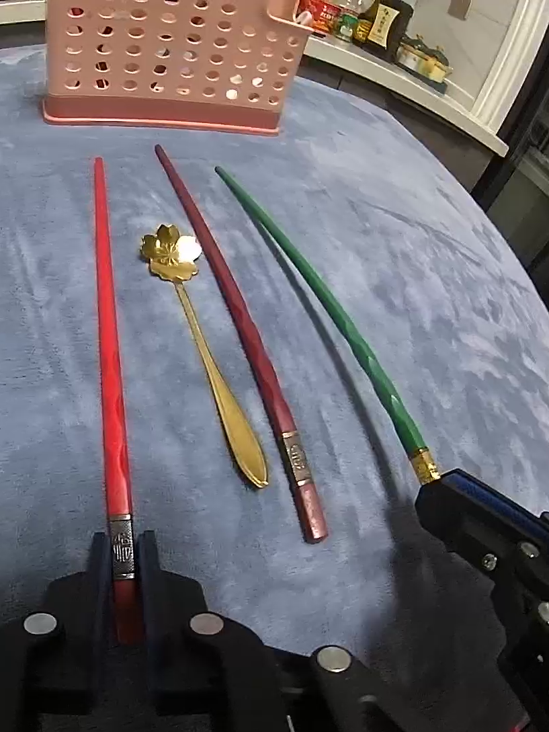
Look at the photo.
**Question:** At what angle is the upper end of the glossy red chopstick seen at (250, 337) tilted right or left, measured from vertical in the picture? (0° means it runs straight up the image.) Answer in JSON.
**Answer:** {"direction": "left", "degrees": 22}

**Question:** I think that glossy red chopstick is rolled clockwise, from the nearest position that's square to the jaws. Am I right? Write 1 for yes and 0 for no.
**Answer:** 0

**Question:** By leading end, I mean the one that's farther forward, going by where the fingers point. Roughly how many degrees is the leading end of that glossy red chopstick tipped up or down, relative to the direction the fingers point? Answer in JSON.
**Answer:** {"direction": "up", "degrees": 52}

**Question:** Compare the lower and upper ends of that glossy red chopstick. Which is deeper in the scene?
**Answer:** Upper

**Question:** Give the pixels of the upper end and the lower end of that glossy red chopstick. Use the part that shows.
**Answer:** (156, 145) and (318, 541)

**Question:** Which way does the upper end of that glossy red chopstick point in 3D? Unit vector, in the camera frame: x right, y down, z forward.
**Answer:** [-0.33, -0.84, 0.42]

